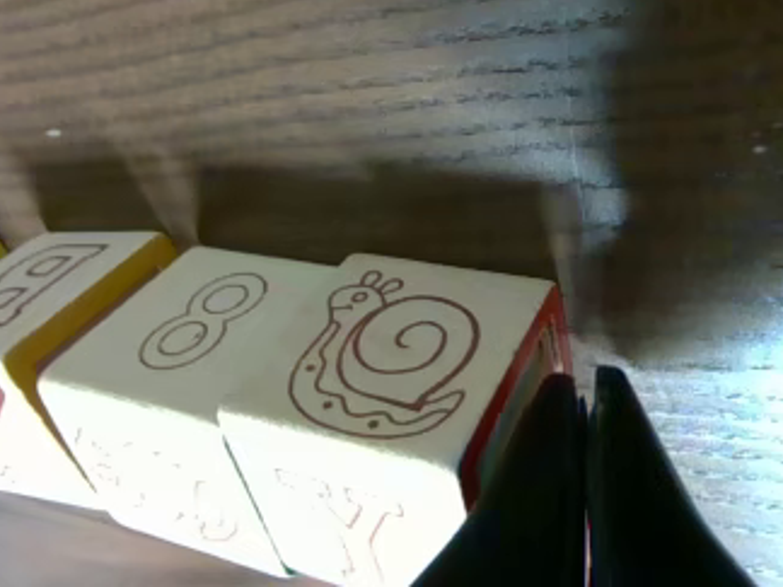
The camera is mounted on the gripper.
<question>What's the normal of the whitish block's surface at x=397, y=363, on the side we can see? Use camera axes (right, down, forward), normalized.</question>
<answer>(-0.28, -0.73, -0.63)</answer>
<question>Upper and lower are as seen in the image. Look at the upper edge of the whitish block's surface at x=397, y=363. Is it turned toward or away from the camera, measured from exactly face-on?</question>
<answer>Away.</answer>
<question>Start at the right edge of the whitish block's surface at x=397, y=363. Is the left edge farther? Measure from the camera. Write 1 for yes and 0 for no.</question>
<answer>1</answer>
